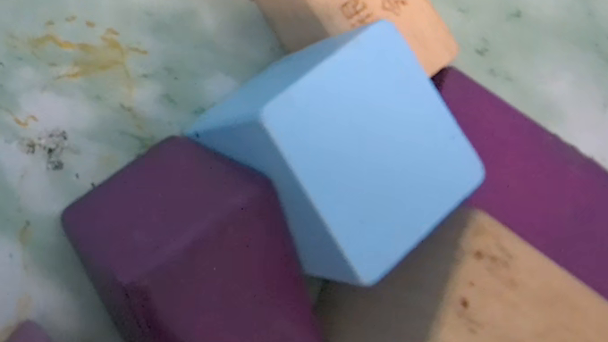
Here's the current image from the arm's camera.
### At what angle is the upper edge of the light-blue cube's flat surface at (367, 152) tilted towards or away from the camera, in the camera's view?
Away by 7 degrees.

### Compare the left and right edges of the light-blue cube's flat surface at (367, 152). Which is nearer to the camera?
Left.

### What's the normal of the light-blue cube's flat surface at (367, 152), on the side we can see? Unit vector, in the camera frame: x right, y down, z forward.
[0.55, -0.06, -0.84]

